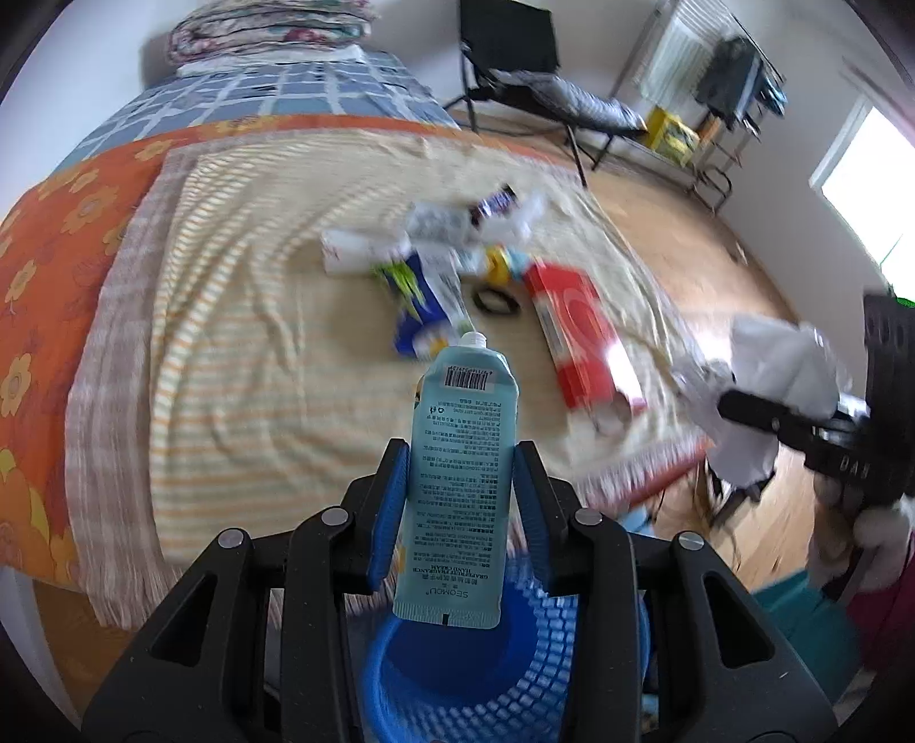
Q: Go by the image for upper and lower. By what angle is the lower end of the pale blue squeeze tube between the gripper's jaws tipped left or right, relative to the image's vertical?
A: left by 5 degrees
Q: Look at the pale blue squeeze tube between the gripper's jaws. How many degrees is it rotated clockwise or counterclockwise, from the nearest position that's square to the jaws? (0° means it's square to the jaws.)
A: clockwise by 6 degrees
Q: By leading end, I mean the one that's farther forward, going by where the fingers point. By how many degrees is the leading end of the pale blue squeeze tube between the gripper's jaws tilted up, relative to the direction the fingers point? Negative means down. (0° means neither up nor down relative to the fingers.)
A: 53
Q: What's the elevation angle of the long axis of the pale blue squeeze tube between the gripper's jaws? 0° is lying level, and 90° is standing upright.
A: 12 degrees
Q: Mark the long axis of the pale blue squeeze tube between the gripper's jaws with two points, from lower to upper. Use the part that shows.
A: (449, 626) and (473, 332)
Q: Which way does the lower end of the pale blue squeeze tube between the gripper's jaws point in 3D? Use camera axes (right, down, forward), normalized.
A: [-0.08, 0.94, -0.34]
